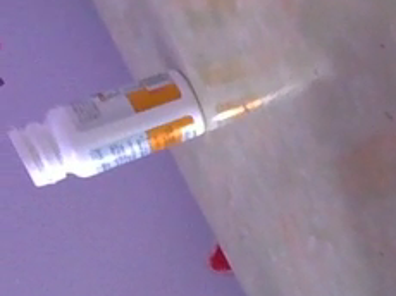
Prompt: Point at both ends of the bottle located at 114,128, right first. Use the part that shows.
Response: 195,98 and 22,161

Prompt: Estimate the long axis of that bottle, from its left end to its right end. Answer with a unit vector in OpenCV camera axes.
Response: (0.90, -0.41, 0.15)

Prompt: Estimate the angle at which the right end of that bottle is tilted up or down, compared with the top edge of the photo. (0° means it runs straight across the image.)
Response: Up by 20 degrees

